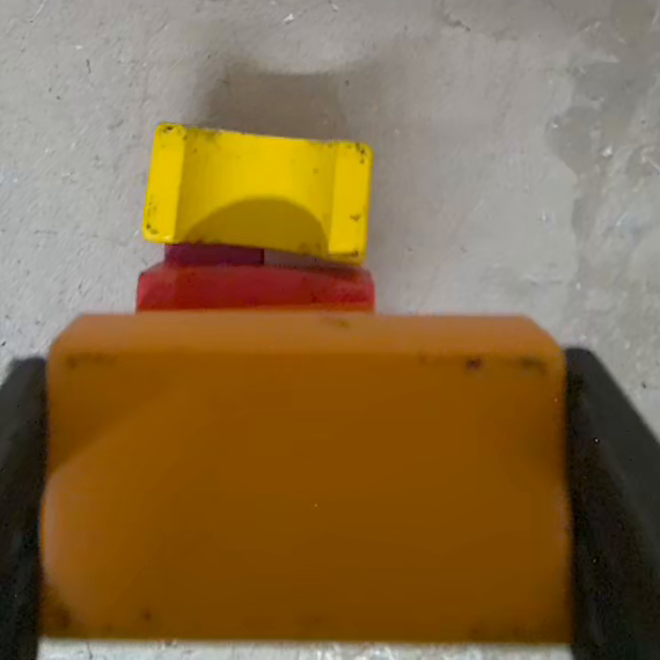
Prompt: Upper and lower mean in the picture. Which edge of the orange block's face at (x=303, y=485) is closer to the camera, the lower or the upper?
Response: the upper edge

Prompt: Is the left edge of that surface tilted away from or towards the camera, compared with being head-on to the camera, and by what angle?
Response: 0°

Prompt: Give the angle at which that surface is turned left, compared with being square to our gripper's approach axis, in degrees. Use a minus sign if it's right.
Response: 1

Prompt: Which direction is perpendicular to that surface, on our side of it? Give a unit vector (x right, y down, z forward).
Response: x=0.04, y=0.18, z=-0.98

